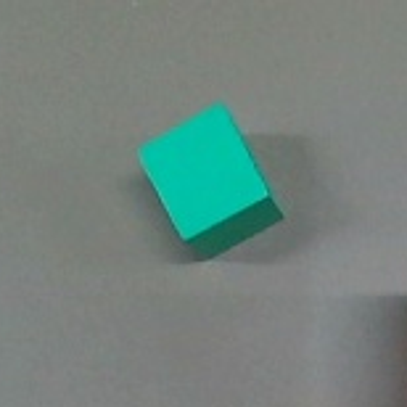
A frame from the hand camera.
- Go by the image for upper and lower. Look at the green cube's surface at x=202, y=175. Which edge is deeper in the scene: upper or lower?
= The upper edge.
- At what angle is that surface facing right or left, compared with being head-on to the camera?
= 14° left.
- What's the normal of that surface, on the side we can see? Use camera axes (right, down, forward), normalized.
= x=-0.24, y=-0.20, z=-0.95
